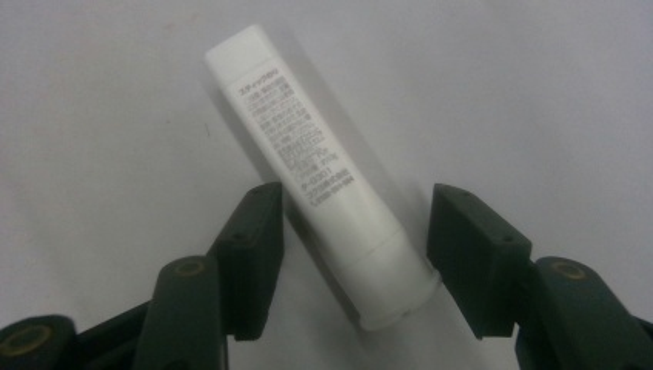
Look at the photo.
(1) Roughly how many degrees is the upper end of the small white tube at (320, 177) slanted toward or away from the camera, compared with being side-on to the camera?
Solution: 8° away from the camera.
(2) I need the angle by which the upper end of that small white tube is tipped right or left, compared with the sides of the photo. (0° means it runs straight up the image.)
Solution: 34° left.
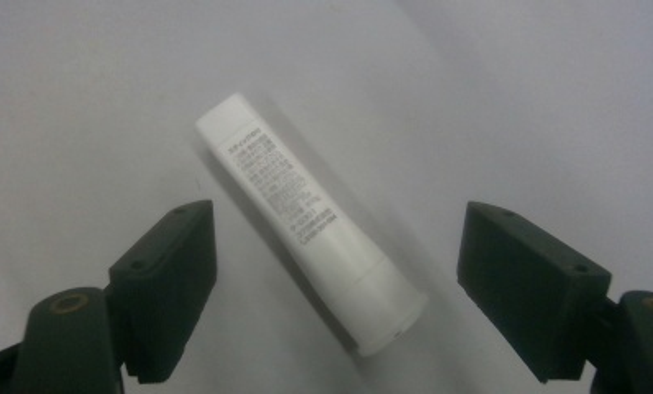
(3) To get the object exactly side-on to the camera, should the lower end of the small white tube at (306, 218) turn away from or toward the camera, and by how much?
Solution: Turn it 9° away from the camera.
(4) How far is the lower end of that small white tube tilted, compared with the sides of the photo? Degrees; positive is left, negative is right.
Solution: -38
